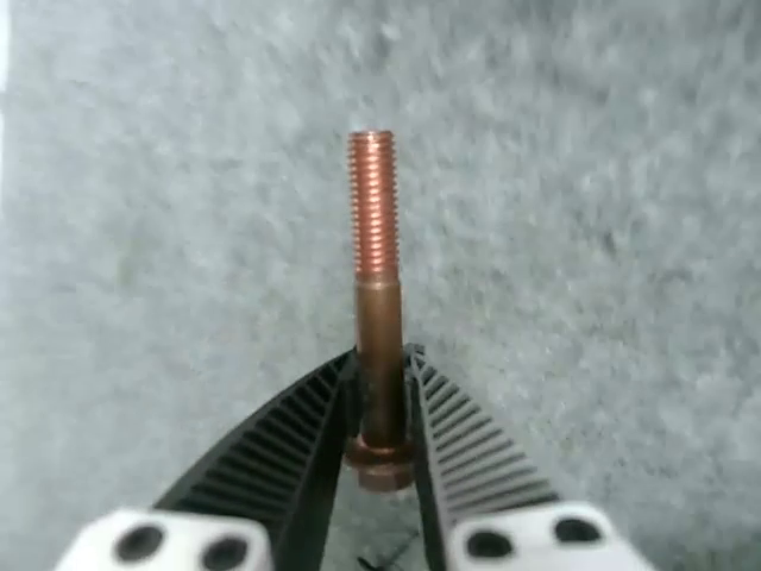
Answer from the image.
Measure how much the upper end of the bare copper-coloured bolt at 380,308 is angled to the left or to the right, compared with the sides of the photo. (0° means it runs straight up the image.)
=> To the left by 2 degrees
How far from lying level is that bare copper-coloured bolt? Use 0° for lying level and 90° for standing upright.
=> 1 degree
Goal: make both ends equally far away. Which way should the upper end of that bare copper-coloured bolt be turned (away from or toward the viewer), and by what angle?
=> Turn it away from the viewer by 12 degrees
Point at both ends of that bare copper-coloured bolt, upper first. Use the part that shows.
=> 372,131 and 387,490
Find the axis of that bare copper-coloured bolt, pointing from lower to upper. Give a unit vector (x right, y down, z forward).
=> x=-0.04, y=-0.99, z=-0.15
